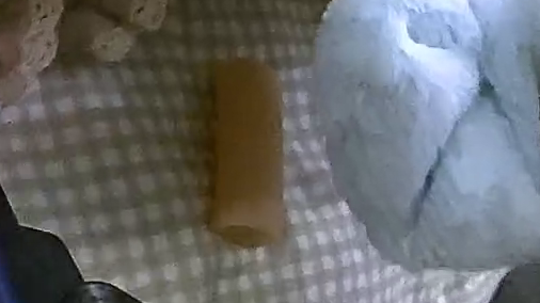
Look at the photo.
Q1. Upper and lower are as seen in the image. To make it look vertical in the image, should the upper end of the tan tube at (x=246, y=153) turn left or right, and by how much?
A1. 0°

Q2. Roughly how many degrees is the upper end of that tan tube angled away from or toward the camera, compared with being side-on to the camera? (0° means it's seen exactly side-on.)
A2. 25° away

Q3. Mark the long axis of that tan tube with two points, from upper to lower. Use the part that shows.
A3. (x=244, y=59) and (x=243, y=247)

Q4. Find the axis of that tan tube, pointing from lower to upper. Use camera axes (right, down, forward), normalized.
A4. [-0.04, -0.91, 0.41]

